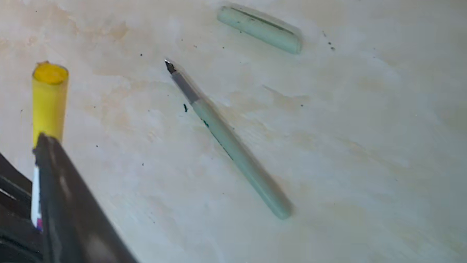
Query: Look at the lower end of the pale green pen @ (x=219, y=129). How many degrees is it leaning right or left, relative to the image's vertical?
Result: 39 deg right
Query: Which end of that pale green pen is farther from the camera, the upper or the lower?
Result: Upper
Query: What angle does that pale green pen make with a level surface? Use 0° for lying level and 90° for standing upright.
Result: 0 deg
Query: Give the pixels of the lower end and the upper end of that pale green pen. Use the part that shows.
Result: (x=289, y=216) and (x=165, y=61)
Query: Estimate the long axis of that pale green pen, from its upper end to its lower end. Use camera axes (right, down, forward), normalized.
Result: [0.58, 0.80, -0.15]
